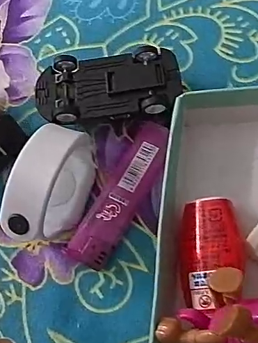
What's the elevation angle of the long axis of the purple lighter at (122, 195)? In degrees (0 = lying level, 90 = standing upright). 1 degree
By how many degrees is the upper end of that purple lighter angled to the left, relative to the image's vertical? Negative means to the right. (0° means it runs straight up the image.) -31
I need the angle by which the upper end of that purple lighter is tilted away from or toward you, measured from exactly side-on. Away from me by 11 degrees
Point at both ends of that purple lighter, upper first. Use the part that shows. (161, 126) and (79, 262)
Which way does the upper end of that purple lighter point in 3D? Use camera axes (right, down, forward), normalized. [0.48, -0.84, 0.24]
